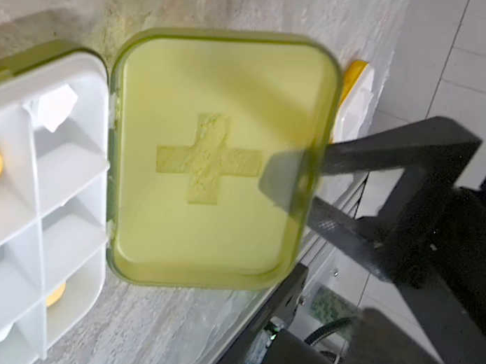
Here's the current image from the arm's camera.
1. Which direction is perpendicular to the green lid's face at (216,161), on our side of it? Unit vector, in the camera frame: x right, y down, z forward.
(0.27, 0.59, -0.76)
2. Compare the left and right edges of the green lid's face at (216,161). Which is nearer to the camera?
left
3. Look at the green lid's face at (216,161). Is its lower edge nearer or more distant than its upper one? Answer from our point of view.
more distant
